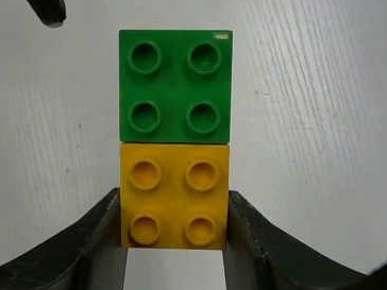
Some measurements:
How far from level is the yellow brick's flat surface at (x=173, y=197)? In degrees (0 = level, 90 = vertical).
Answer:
18°.
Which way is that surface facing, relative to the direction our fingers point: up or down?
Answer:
Up.
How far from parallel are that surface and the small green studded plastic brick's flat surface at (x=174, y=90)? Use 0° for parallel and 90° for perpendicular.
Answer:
1°.
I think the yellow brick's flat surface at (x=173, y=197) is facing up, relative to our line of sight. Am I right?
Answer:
No.
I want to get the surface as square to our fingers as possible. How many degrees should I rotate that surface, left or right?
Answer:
Turn it 1° left.
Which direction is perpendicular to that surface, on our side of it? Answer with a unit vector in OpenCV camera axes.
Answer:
[0.04, 0.14, -0.99]
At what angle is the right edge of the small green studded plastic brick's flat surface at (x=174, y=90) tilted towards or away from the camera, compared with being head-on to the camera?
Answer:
0°.
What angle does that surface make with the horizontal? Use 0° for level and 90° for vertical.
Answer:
19°.
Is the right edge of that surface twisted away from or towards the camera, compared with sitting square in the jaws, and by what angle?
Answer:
1° away from the camera.
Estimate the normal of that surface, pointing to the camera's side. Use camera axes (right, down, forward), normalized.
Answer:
[0.04, 0.16, -0.99]
